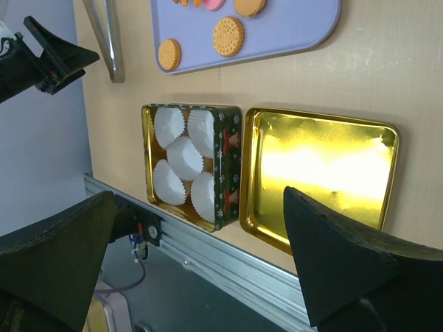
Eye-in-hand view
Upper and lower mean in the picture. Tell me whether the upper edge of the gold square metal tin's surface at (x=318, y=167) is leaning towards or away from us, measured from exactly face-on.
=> Towards.
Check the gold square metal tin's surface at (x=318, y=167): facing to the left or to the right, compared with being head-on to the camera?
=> Left.
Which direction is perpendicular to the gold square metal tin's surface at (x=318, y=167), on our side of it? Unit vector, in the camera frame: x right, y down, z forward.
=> x=-0.69, y=0.19, z=-0.70
